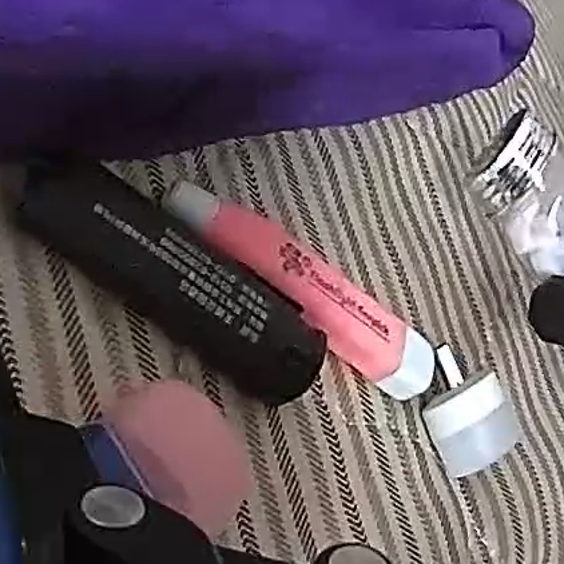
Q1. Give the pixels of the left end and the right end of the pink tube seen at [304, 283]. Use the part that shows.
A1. [177, 182] and [427, 387]

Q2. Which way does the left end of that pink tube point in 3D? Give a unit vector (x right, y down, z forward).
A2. (-0.73, -0.56, -0.39)

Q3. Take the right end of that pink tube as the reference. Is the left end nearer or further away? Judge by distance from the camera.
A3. nearer

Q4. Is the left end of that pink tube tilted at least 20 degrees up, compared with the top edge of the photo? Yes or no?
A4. yes

